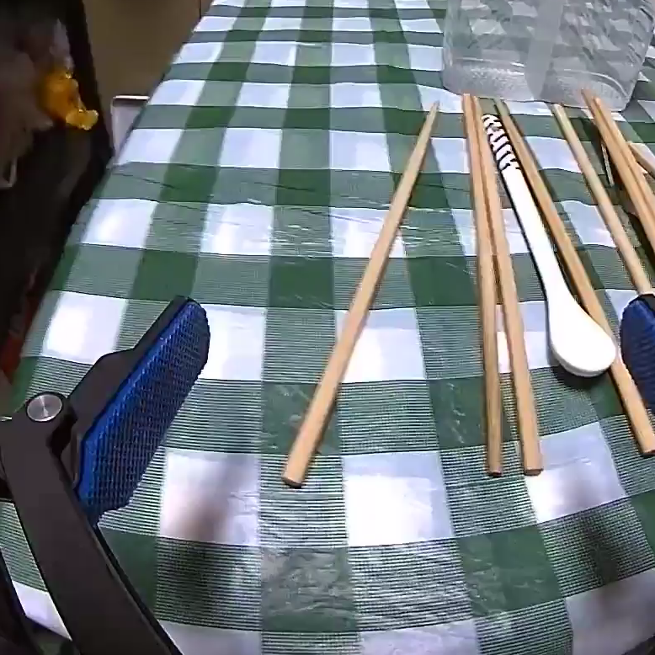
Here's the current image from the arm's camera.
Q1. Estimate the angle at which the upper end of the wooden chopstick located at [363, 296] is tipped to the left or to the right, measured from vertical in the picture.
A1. Right by 21°.

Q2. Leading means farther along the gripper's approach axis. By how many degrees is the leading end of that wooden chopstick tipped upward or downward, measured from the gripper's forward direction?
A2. Up by 19°.

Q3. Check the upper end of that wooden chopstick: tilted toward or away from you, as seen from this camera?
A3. Away.

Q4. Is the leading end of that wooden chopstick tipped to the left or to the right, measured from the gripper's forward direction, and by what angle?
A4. Right by 14°.

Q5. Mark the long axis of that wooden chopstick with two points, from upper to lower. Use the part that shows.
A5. [437, 105] and [290, 485]

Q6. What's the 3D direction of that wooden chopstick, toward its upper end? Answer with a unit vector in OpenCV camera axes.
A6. x=0.33, y=-0.78, z=0.53

